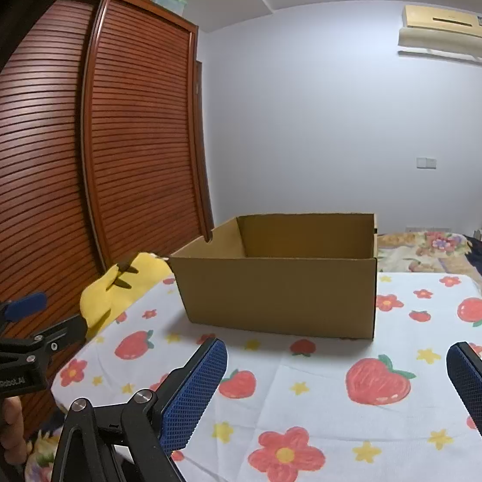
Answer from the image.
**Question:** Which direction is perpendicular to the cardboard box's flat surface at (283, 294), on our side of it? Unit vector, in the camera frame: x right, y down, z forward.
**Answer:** [-0.43, 0.37, -0.82]

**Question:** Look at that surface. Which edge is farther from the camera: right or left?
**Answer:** left

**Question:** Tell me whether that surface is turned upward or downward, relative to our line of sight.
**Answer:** down

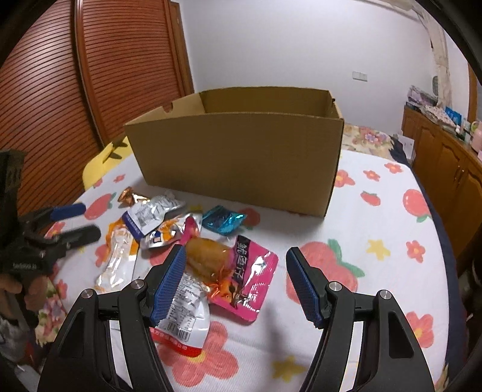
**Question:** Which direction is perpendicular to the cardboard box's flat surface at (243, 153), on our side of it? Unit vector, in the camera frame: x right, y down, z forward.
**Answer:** [-0.36, 0.65, -0.67]

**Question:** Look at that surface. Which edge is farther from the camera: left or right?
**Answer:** left

